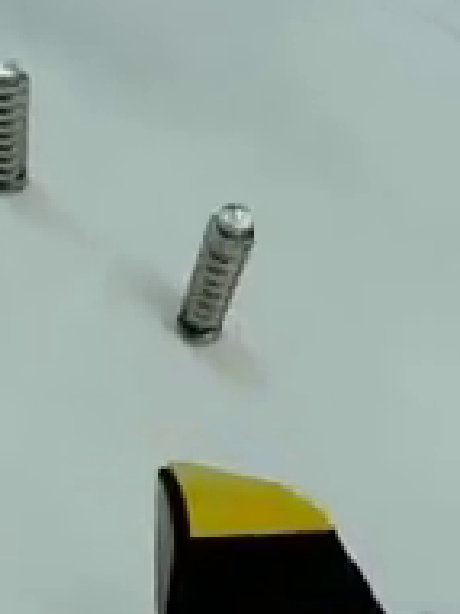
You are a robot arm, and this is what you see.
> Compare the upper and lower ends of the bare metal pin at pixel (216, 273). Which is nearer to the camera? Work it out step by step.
Ends: upper (239, 204); lower (192, 341)
Axis, lower to upper (right, down, forward): [0.24, -0.61, -0.76]
Result: Upper.
